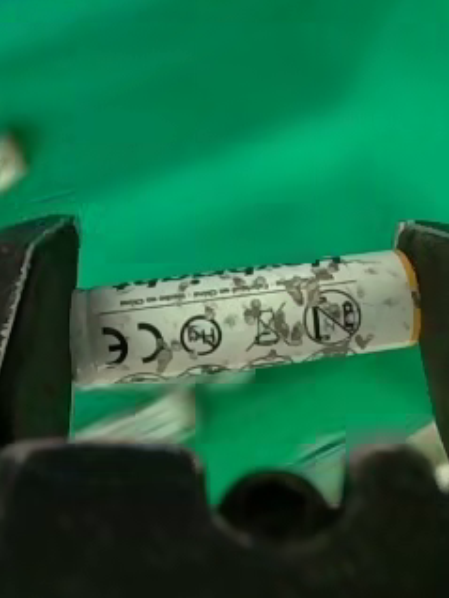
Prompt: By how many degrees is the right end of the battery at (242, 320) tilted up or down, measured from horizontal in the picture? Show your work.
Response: Ends: right (417, 294); left (71, 345)
Result: 8° up

